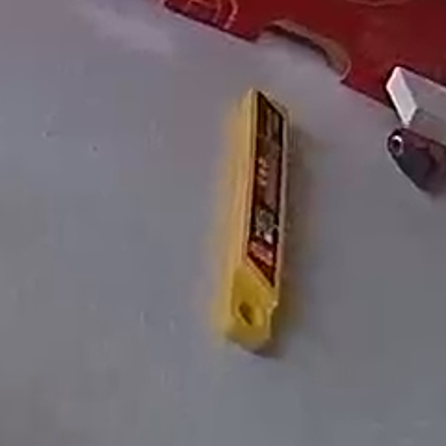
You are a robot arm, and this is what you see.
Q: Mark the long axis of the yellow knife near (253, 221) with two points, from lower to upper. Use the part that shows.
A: (243, 352) and (256, 90)
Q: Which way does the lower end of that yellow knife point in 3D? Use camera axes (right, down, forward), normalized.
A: (-0.08, 0.66, -0.75)
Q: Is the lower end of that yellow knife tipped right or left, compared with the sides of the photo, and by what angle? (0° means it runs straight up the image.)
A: 3° left
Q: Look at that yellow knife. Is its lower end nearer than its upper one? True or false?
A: true
